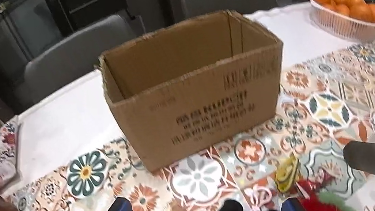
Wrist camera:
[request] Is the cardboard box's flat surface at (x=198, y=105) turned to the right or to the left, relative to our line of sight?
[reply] Right
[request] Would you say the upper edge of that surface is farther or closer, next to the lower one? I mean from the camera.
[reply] Closer
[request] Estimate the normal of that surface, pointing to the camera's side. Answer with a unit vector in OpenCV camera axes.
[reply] [0.35, 0.62, -0.70]
